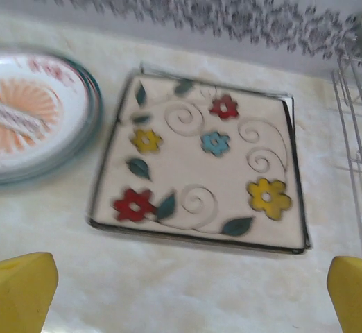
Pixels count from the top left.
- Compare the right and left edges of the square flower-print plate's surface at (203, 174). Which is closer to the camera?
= Left
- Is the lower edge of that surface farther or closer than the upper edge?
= Closer
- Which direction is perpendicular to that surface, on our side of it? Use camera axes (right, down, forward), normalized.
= (0.10, -0.52, -0.85)
